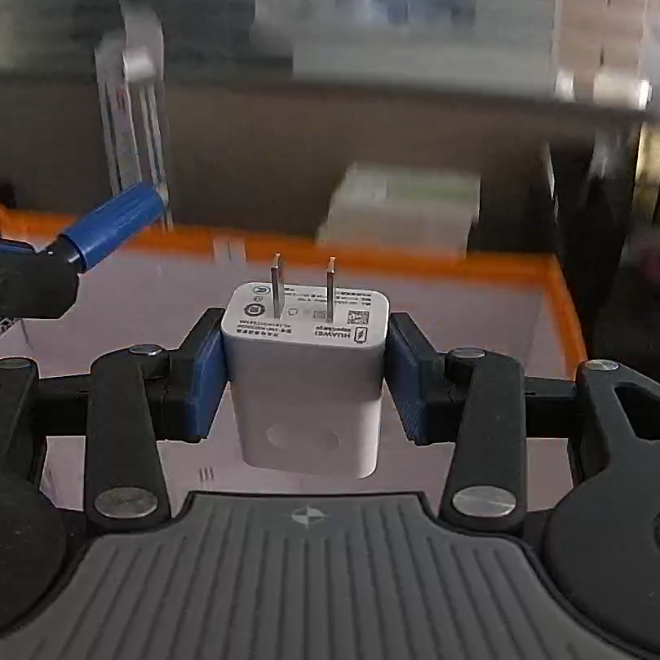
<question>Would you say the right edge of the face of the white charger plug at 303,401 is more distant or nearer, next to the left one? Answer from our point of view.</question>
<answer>Nearer.</answer>
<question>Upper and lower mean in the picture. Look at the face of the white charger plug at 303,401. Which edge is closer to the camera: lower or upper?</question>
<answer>Upper.</answer>
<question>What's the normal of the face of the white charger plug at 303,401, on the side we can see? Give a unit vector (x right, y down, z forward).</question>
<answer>[-0.10, 0.59, -0.80]</answer>
